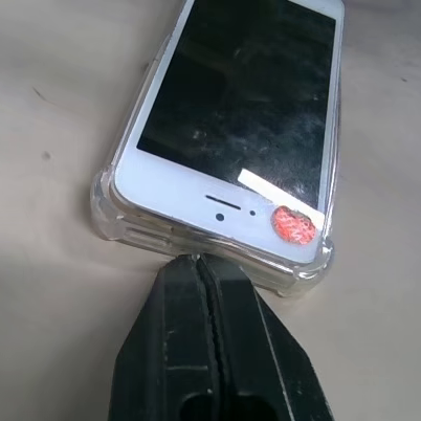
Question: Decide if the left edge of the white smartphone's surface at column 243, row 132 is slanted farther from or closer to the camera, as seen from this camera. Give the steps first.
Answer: Normal (right, down, forward): [0.34, -0.48, -0.81]
Result: closer to the camera

